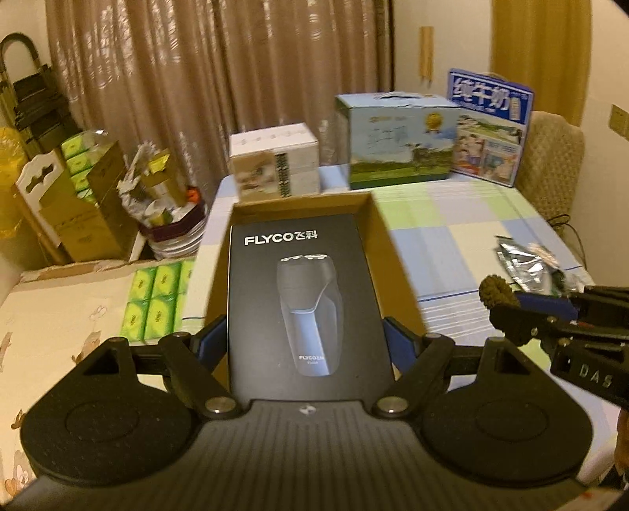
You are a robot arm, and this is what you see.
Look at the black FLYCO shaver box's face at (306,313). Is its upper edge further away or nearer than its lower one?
further away
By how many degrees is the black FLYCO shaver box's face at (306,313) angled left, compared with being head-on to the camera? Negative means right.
2
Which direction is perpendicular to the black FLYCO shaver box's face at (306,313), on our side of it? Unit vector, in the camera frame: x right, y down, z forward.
(-0.01, -0.60, -0.80)
